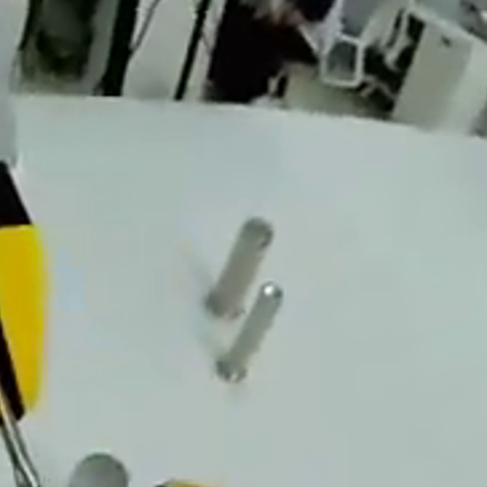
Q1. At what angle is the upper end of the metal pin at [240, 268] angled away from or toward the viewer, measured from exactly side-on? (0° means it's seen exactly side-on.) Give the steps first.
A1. Ends: upper [262, 220]; lower [217, 316]
Axis, lower to upper (right, down, forward): x=0.36, y=-0.79, z=-0.49
Result: toward by 32°

